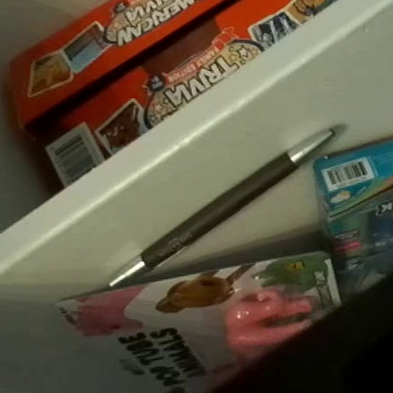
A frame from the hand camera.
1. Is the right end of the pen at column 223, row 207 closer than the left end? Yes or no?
yes
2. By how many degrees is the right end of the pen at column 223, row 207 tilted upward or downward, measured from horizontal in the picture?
35 degrees upward
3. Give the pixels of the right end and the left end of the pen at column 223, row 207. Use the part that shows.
column 340, row 125 and column 89, row 300
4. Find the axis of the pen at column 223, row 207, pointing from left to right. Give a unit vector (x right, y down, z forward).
(0.75, -0.56, -0.35)
